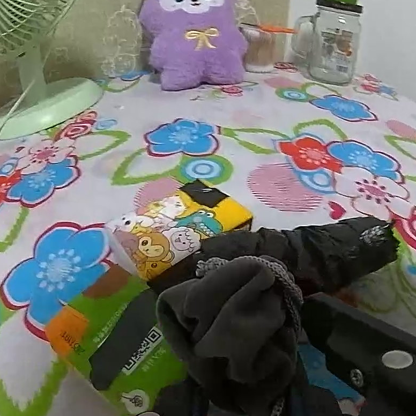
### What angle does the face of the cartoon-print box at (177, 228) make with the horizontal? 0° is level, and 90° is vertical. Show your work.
Normal (right, down, forward): [-0.03, -0.77, -0.64]
Up: [-0.03, -0.77, -0.63]
Result: 1 degree

